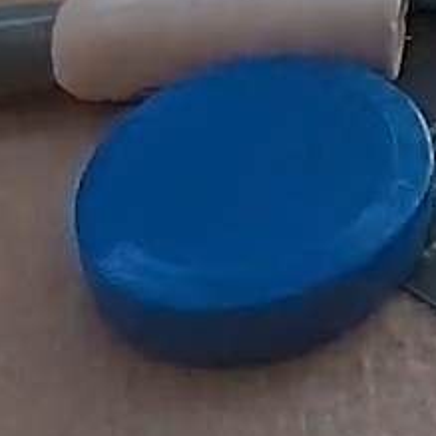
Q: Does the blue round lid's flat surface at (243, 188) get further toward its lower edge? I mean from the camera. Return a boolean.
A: False
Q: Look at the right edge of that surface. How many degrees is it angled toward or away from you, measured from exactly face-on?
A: 8 degrees toward
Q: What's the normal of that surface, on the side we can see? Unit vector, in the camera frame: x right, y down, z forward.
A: [-0.12, -0.68, -0.72]
